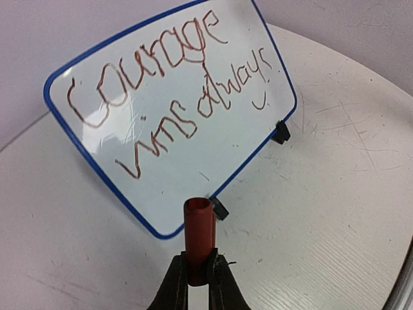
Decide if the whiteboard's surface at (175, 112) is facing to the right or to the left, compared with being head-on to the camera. right
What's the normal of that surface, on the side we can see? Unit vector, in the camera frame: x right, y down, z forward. x=0.57, y=0.13, z=-0.82
